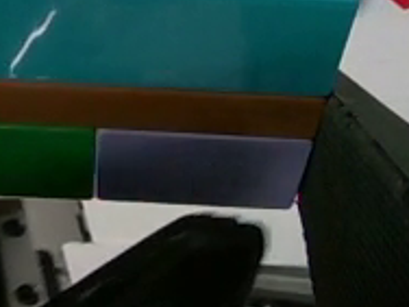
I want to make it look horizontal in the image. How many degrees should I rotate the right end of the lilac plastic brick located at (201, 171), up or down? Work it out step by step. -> Ends: right (309, 180); left (95, 161)
Result: turn it up by 5 degrees
